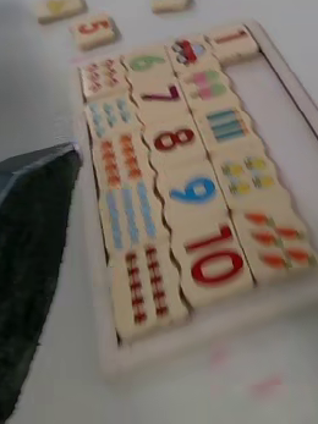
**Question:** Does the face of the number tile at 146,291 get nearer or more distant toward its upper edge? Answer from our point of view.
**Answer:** More distant.

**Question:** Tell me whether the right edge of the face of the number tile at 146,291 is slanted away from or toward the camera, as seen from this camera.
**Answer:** Toward.

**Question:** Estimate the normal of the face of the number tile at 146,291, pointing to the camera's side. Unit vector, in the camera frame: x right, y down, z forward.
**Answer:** [-0.24, -0.56, -0.79]

